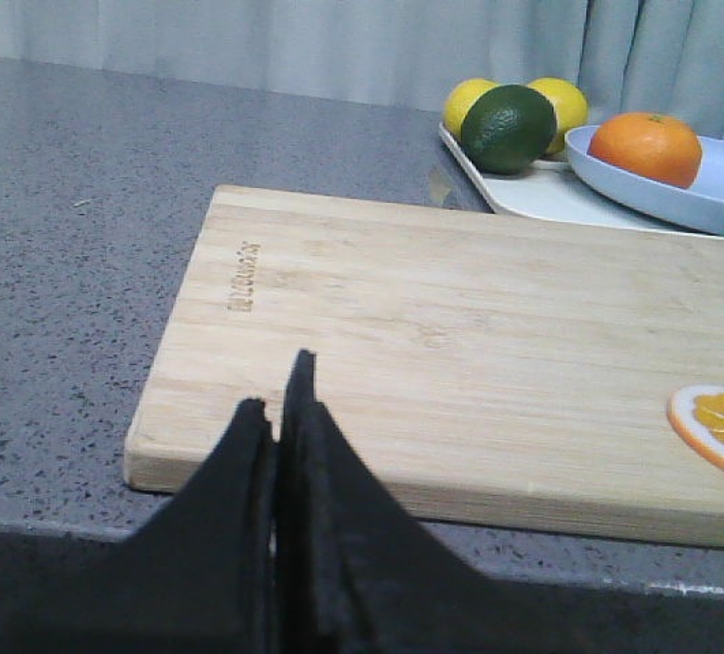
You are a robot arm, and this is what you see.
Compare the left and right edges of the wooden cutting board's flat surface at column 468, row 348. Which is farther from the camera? Right
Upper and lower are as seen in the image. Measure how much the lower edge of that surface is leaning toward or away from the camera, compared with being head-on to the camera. 60 degrees toward
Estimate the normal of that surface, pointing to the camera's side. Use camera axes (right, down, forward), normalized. (0.17, -0.85, -0.49)
